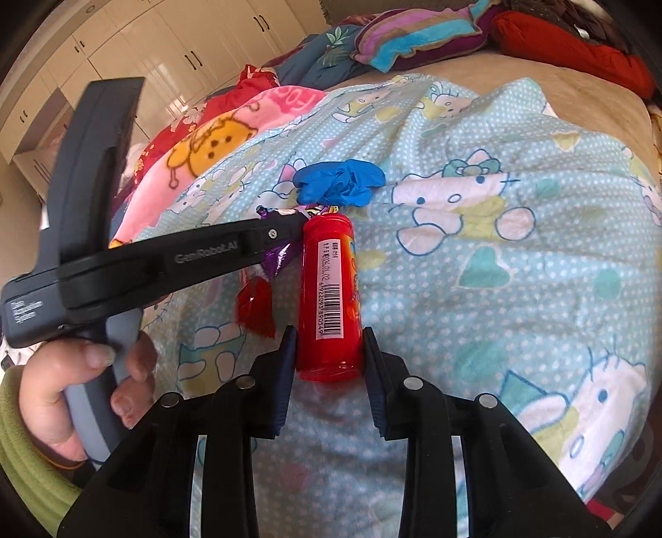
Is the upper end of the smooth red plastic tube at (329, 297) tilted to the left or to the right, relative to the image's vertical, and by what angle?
to the right by 2 degrees

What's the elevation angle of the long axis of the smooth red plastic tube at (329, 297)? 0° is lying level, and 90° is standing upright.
5 degrees

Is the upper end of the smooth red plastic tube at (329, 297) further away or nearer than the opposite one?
further away

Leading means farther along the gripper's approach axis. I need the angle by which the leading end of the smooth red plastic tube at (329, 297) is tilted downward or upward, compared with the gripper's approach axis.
upward by 42 degrees

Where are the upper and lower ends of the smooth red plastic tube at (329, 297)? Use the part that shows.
(331, 213) and (327, 382)

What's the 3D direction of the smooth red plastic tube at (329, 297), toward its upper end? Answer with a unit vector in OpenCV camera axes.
(0.02, -0.83, 0.56)

